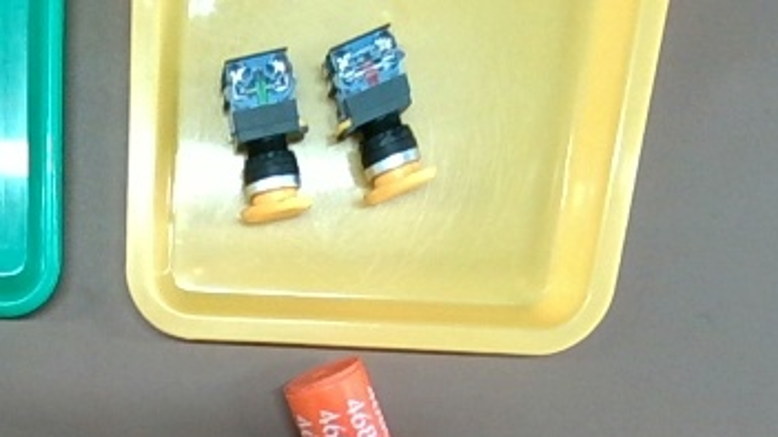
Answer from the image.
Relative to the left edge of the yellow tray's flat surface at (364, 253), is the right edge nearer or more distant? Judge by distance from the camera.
more distant

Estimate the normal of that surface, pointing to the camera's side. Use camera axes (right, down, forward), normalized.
x=0.23, y=-0.05, z=-0.97

